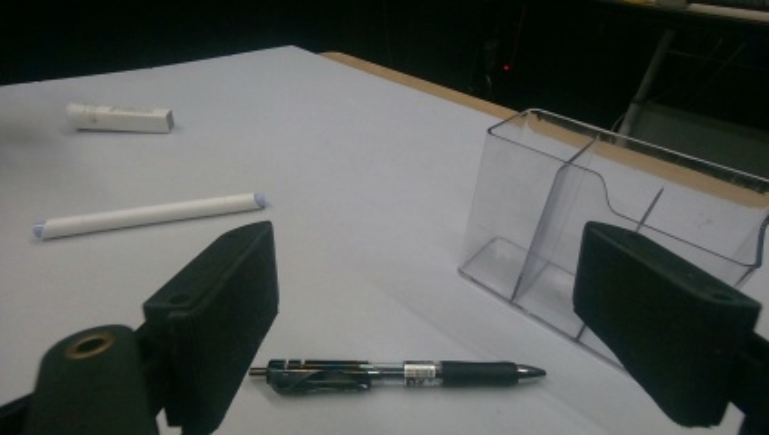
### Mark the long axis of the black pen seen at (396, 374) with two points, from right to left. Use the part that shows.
(545, 371) and (248, 376)

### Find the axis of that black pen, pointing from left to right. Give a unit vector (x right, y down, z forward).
(1.00, 0.02, 0.09)

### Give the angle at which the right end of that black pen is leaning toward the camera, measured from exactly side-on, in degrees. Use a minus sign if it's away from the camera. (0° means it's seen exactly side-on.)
-7

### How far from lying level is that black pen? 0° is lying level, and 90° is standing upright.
1°

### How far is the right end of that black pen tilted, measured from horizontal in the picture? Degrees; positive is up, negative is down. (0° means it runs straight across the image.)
1

